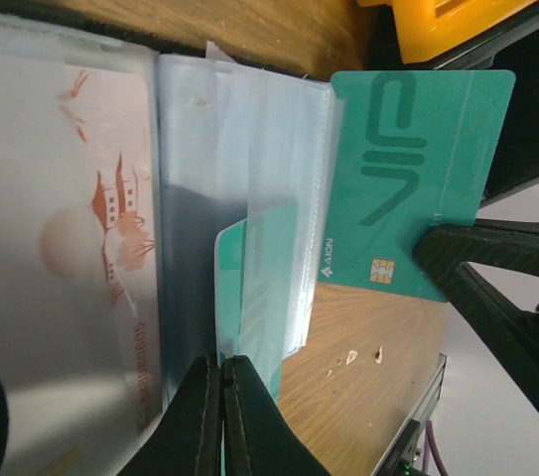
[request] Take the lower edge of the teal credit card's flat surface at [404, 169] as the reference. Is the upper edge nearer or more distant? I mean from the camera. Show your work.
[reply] Normal (right, down, forward): (-0.30, 0.42, -0.85)
Result: nearer
